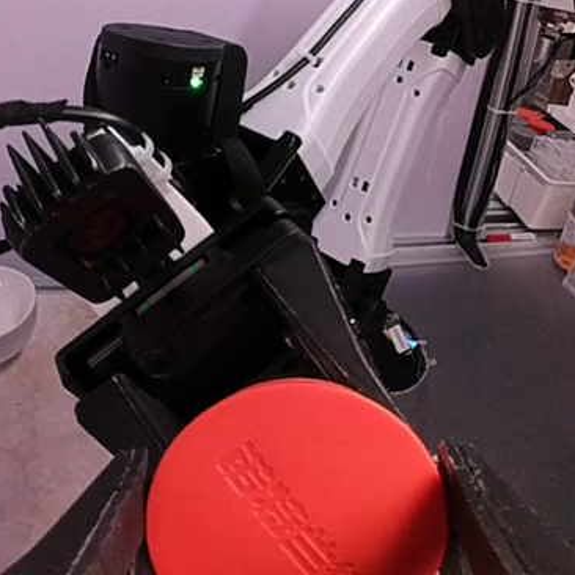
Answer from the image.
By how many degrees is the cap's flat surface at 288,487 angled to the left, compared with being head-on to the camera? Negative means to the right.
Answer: 2
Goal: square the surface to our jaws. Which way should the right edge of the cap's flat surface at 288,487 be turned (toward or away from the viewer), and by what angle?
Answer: Turn it away from the viewer by 1°.
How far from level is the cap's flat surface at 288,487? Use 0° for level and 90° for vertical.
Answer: 37°.
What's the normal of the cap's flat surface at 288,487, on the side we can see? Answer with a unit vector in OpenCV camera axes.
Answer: [-0.03, -0.22, -0.97]
